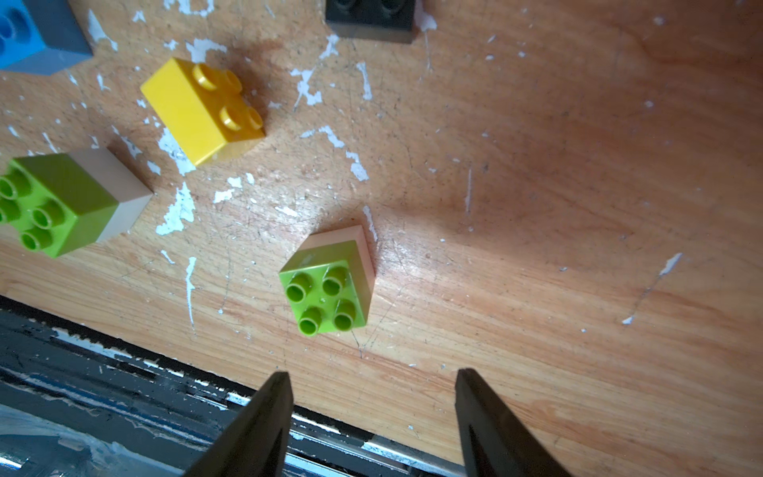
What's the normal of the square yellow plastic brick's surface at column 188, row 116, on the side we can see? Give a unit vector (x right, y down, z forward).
x=-0.06, y=0.36, z=-0.93
